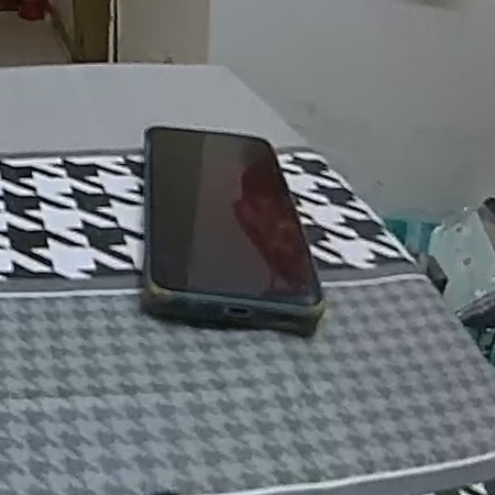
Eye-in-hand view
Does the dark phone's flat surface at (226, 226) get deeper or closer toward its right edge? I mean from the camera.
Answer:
Deeper.
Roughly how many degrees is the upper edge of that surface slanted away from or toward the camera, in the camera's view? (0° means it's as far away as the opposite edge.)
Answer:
60 degrees away.
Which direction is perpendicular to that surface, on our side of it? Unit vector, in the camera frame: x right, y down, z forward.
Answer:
x=0.18, y=-0.84, z=-0.52
